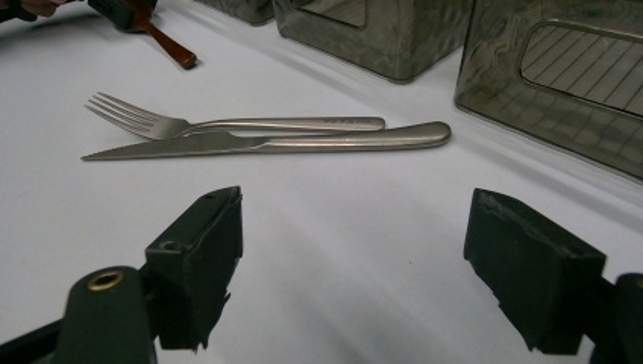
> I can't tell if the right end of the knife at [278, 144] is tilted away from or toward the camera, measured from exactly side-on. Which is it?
toward
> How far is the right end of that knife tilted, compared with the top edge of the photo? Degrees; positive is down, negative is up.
-2
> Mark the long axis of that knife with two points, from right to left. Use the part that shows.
[451, 138] and [81, 151]
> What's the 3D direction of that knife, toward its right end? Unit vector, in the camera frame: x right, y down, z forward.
(0.99, -0.02, -0.13)
